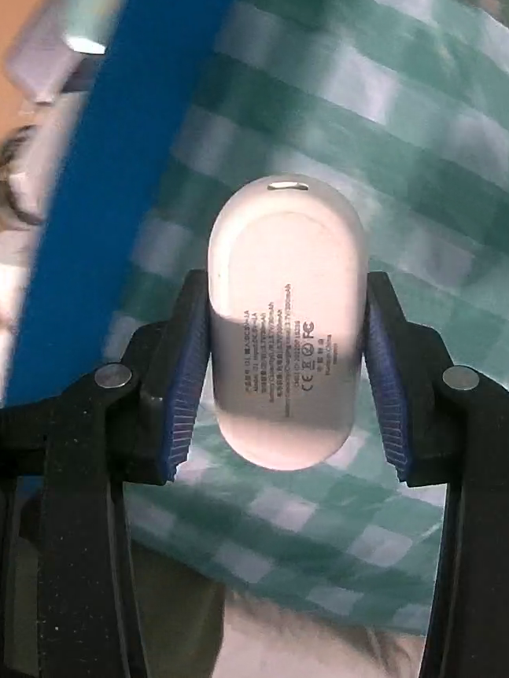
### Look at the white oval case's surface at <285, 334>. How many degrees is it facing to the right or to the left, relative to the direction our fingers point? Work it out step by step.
Normal (right, down, forward): (-0.04, 0.43, -0.90)
Fingers: (0.06, -0.58, 0.81)
Result: 1° right.

